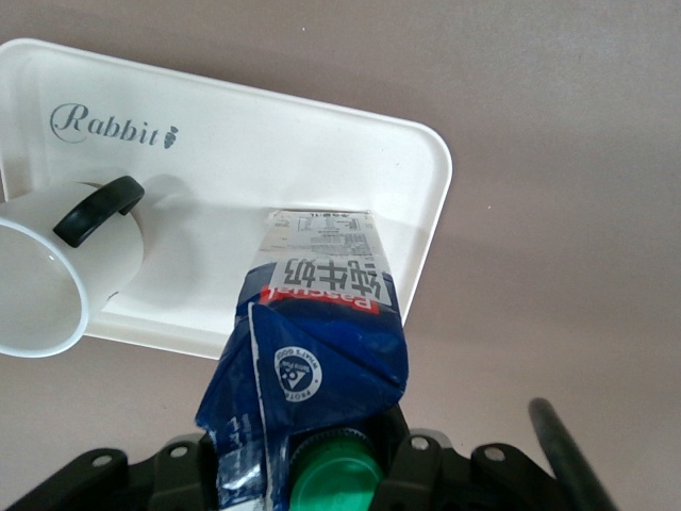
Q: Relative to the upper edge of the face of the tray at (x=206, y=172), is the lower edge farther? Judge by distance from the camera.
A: yes
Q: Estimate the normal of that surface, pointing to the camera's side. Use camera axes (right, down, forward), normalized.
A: (-0.03, 0.42, -0.90)
